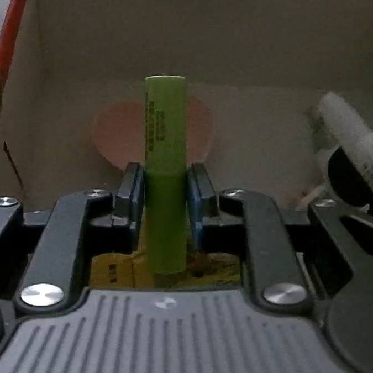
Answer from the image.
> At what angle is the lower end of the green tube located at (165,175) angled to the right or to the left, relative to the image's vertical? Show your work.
Ends: lower (164,274); upper (166,75)
Result: 1° left
